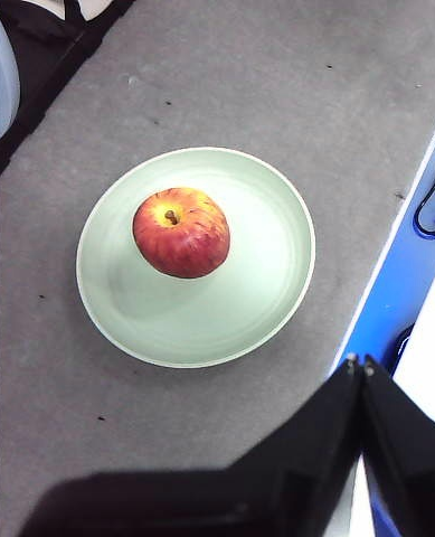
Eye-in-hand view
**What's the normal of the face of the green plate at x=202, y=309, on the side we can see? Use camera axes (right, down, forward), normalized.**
(-0.23, -0.29, -0.93)

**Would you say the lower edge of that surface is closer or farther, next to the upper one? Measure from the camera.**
closer

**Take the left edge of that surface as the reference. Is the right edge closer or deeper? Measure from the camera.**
closer

